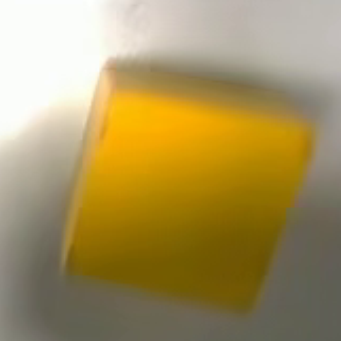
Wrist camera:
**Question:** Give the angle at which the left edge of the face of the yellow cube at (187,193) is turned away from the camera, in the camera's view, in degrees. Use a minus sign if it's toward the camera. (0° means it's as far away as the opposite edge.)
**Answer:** -7

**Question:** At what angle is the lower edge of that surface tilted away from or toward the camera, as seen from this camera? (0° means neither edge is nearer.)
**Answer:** Away by 14 deg.

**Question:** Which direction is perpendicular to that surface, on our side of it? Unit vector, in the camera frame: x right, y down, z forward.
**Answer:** [0.11, 0.21, -0.97]

